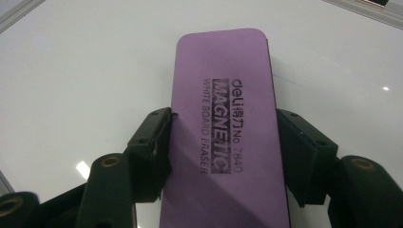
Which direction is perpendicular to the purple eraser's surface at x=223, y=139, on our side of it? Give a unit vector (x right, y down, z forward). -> (-0.13, -0.31, -0.94)
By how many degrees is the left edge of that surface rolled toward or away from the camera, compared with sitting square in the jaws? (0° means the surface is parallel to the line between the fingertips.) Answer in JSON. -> {"direction": "away", "degrees": 8}
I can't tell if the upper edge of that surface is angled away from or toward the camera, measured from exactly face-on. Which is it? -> away
